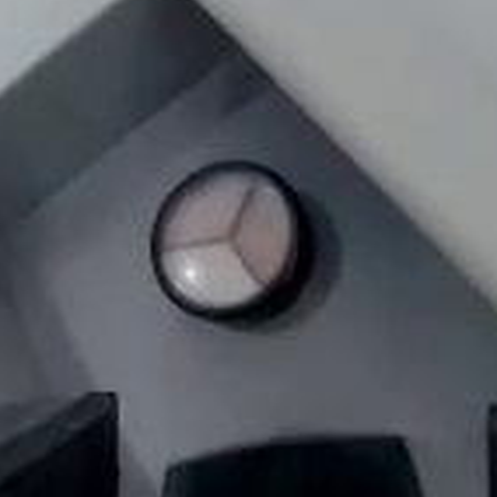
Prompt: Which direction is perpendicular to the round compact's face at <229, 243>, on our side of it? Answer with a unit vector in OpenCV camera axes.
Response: [-0.28, -0.25, -0.93]

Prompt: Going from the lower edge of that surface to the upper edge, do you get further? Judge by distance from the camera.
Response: yes

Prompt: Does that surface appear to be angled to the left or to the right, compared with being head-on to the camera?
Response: left

